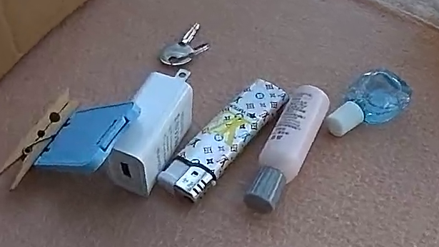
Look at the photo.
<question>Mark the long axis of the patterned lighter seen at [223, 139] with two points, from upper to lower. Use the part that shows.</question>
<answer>[278, 85] and [169, 195]</answer>
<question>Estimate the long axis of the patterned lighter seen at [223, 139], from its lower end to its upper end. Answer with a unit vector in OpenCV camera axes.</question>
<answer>[0.62, -0.61, 0.50]</answer>
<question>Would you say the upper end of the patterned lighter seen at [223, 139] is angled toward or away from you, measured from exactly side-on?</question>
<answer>Away</answer>
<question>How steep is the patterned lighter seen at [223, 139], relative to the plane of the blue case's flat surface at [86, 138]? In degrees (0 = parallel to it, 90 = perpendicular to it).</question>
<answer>7 degrees</answer>
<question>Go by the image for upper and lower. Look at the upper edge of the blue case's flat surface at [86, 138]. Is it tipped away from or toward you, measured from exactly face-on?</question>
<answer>Away</answer>
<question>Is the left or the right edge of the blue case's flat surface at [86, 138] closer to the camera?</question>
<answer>Right</answer>
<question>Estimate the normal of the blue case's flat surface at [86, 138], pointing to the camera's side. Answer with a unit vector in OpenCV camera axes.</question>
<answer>[-0.50, -0.72, -0.49]</answer>
